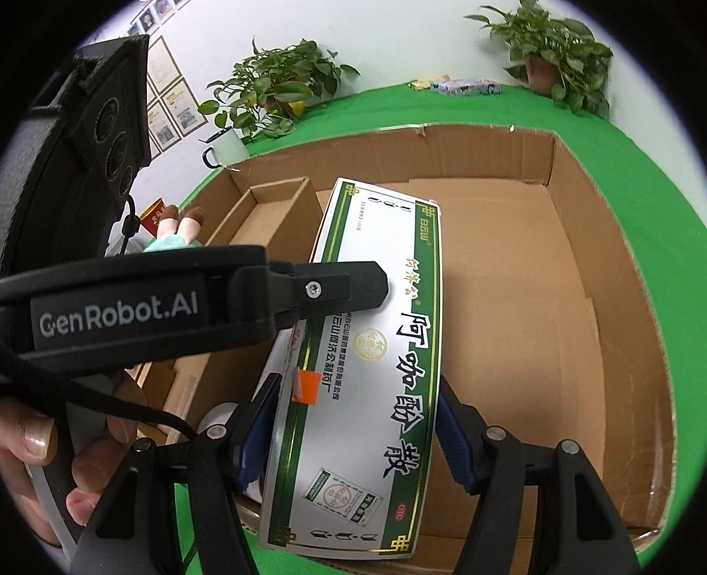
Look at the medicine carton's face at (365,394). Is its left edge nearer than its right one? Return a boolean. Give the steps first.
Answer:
Normal (right, down, forward): (0.17, -0.48, -0.86)
Result: true
